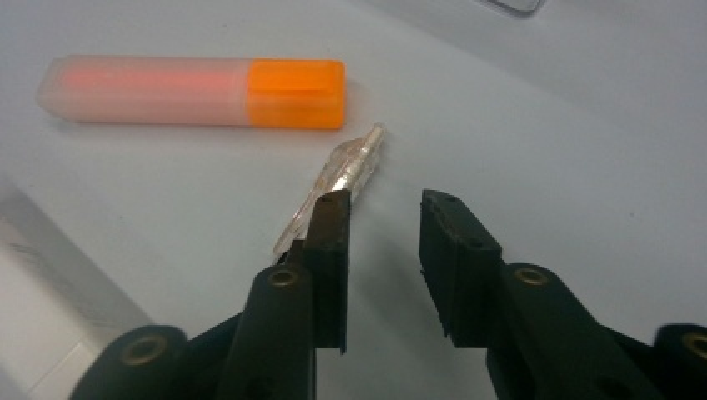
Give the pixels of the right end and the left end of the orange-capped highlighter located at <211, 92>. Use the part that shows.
<346, 94> and <36, 89>
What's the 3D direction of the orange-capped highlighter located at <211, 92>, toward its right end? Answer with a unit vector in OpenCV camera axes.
x=1.00, y=0.03, z=-0.04
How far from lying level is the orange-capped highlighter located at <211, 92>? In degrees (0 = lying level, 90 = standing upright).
1 degree.
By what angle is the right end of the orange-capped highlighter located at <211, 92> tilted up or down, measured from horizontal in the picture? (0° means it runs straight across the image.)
1 degree down.
